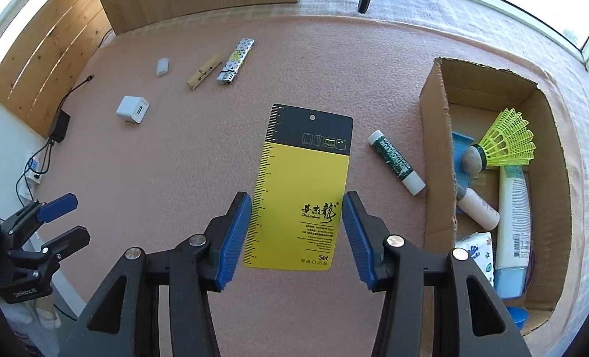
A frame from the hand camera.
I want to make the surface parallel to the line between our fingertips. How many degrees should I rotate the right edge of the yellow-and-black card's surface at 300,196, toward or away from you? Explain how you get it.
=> Normal (right, down, forward): [-0.01, -0.01, -1.00]
Line between the fingertips: [1.00, 0.00, 0.00]
Result: Turn it away from me by 1°
